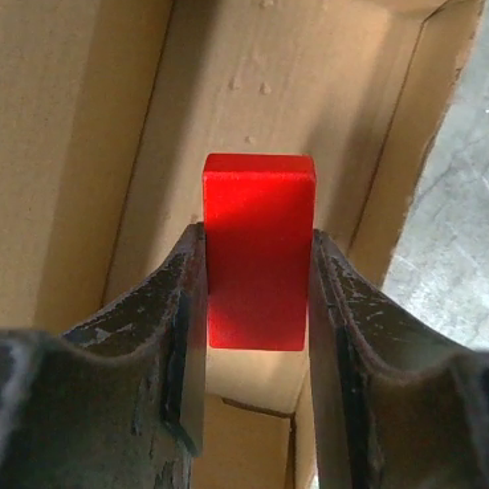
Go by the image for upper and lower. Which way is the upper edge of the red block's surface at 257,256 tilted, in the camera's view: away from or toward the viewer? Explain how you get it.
Normal (right, down, forward): [-0.04, 0.51, -0.86]
Result: Toward the viewer.
